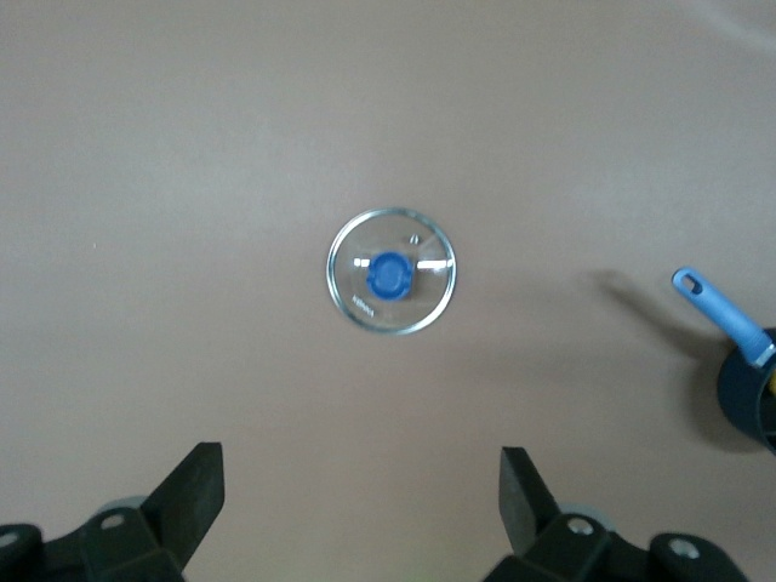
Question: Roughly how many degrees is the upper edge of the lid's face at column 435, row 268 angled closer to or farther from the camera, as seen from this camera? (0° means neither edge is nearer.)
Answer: 4° closer to the camera

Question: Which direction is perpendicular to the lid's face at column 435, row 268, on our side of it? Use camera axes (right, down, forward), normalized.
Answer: x=-0.03, y=0.12, z=-0.99

